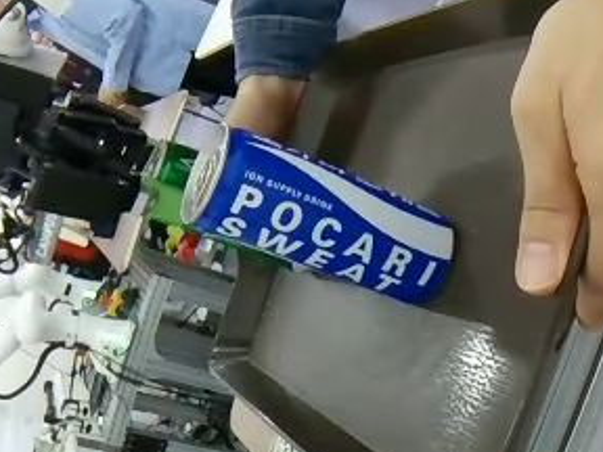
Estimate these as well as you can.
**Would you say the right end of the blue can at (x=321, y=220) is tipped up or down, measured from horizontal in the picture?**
Down.

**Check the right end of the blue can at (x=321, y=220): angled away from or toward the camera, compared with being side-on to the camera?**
Away.

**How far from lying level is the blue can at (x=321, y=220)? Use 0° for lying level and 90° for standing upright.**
89 deg.

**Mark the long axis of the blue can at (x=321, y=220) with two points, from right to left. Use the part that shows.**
(x=450, y=272) and (x=191, y=173)

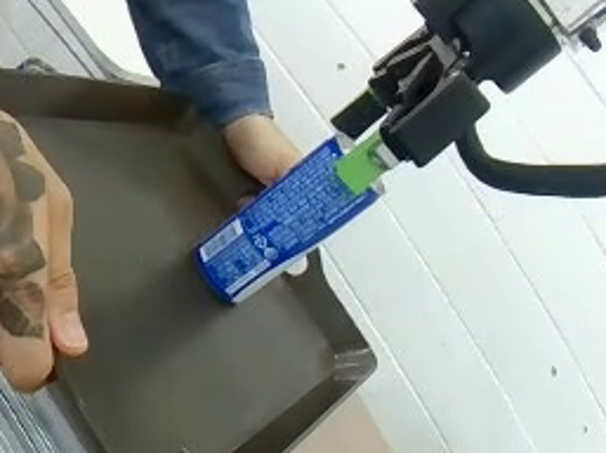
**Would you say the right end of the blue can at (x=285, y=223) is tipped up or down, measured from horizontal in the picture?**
Up.

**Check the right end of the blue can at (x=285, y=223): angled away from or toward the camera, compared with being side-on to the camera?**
Toward.

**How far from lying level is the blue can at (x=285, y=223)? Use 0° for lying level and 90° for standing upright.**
87 deg.

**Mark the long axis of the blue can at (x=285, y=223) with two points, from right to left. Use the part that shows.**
(x=362, y=165) and (x=207, y=281)

